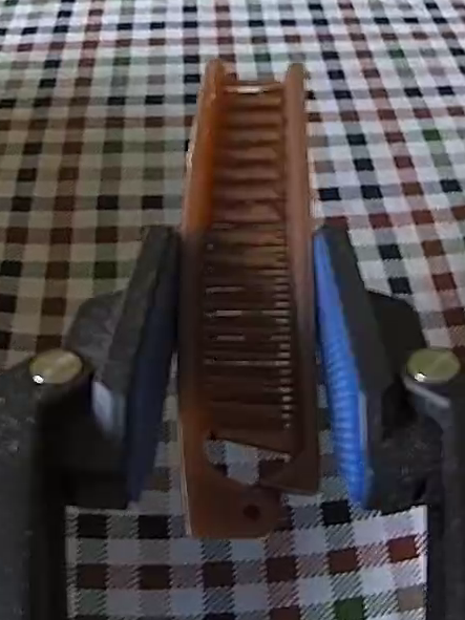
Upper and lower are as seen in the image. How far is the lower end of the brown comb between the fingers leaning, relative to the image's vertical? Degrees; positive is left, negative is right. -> -1
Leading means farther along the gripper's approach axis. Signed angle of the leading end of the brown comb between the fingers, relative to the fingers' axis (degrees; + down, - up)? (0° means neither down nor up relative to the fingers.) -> -38
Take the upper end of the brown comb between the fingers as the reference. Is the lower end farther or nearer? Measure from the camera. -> nearer
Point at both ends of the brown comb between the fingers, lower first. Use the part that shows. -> (252, 538) and (245, 59)
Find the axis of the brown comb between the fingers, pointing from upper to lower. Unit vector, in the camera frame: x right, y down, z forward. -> [0.00, 0.96, -0.28]
